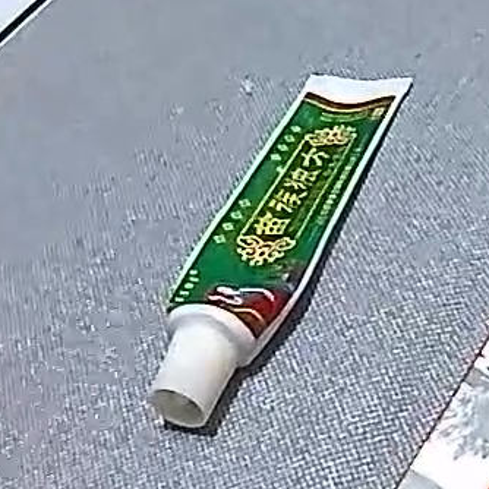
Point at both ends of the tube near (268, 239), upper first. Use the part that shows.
(380, 61) and (164, 422)

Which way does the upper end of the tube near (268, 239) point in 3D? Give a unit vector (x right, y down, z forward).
[0.38, -0.63, 0.68]

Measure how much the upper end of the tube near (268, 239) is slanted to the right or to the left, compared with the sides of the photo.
Right by 31 degrees

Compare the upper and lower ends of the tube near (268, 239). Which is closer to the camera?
Lower

